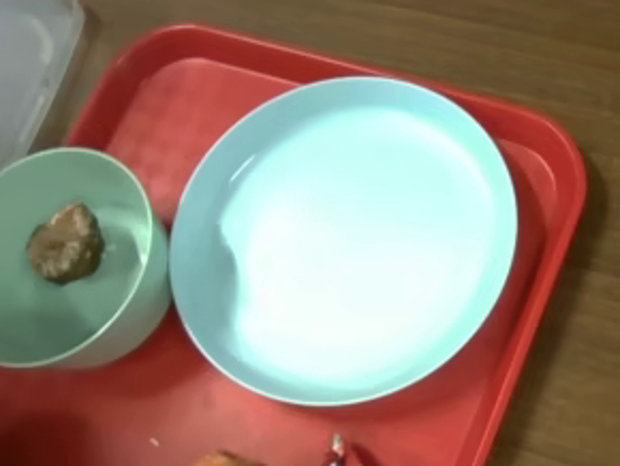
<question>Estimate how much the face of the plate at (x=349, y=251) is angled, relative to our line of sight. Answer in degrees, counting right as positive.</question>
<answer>-18</answer>
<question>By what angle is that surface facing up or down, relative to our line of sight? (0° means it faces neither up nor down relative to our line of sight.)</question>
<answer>Up by 25 degrees.</answer>
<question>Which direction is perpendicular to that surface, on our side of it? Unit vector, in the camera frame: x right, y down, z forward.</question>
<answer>(-0.33, -0.42, -0.84)</answer>
